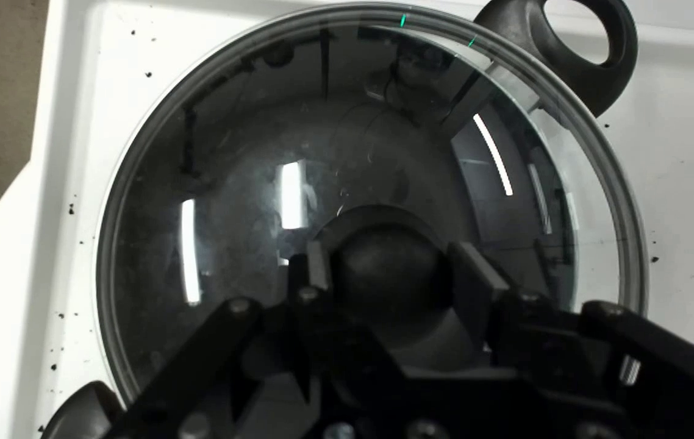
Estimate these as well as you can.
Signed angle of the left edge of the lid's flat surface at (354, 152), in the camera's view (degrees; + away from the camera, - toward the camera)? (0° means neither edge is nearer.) -5
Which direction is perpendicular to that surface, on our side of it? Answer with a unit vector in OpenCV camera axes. (0.08, -0.05, -1.00)
